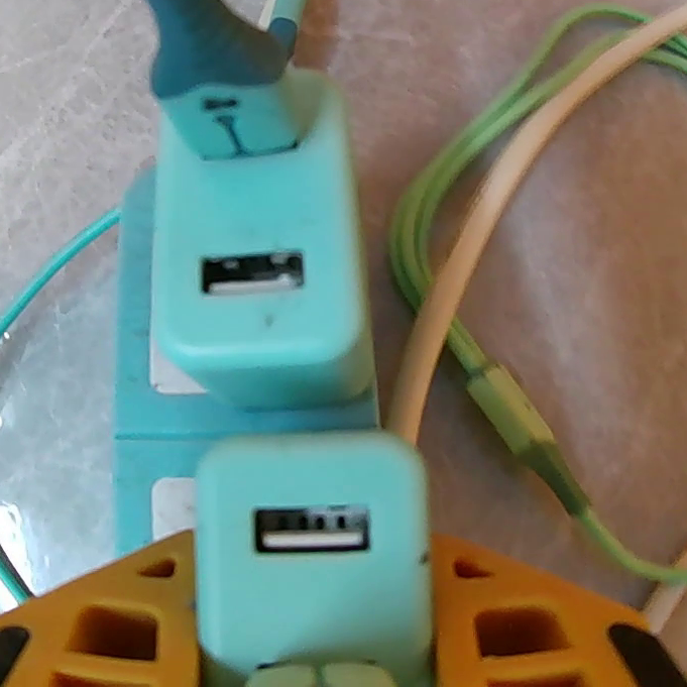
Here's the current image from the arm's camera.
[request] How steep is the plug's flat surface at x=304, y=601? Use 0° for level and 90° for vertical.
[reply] 5°
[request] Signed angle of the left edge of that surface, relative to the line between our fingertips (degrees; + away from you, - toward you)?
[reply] 4
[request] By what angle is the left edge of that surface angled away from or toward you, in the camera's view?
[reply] 4° away
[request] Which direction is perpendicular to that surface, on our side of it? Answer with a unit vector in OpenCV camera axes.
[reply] [-0.01, -0.23, -0.97]
